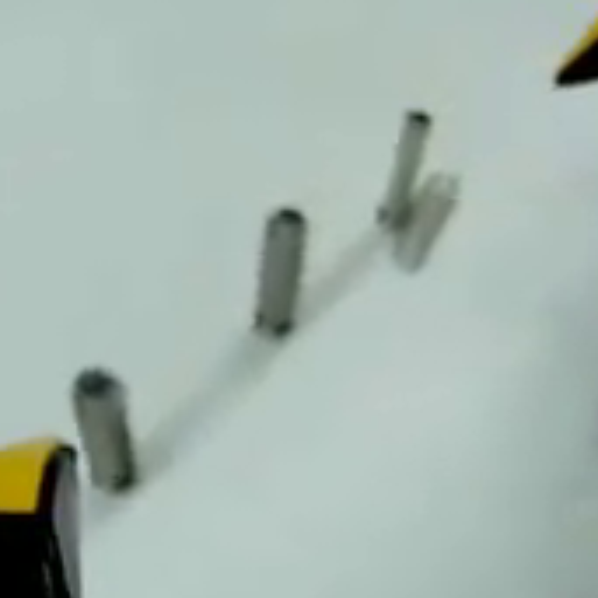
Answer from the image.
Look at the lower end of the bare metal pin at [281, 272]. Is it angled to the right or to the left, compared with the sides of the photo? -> To the left
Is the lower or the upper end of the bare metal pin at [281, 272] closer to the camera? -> The upper end
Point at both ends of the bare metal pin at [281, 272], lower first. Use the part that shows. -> [272, 337] and [290, 207]
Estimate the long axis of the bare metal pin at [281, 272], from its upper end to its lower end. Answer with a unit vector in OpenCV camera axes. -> (-0.11, 0.65, 0.75)
